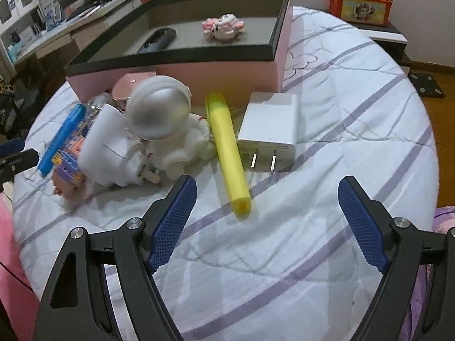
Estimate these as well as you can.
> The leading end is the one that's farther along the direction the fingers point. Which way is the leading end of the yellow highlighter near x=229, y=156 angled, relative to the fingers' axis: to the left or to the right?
to the left
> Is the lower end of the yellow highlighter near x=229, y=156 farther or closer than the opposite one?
closer
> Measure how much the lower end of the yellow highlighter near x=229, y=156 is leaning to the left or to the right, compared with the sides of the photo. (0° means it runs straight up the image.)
14° to the right
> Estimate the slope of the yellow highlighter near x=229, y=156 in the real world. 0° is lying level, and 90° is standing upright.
2°
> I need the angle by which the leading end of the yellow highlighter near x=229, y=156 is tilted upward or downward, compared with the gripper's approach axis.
32° upward
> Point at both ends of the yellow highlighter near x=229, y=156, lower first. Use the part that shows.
x=245, y=218 and x=215, y=93
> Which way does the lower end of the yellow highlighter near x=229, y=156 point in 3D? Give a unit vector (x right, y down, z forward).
[0.19, 0.83, -0.53]
